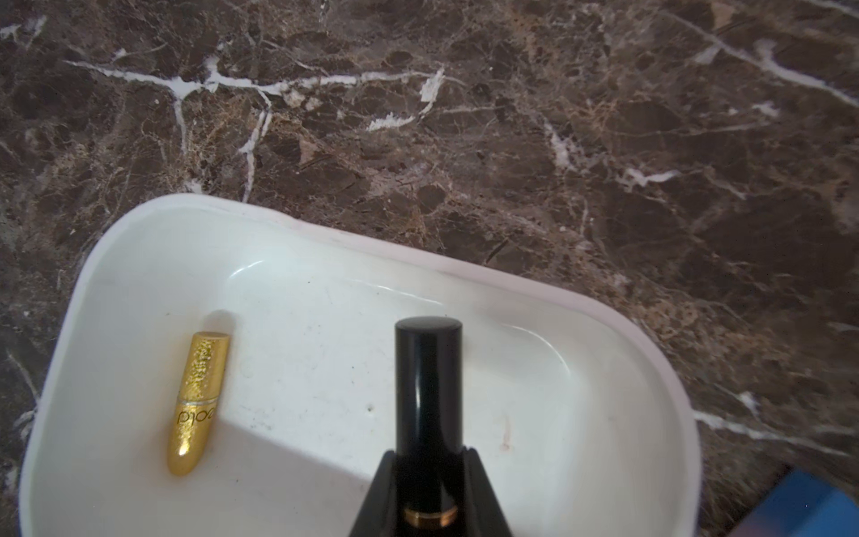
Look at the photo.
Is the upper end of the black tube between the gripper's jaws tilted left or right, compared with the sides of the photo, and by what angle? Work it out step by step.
Ends: upper (433, 317); lower (429, 516)
Result: right by 1°
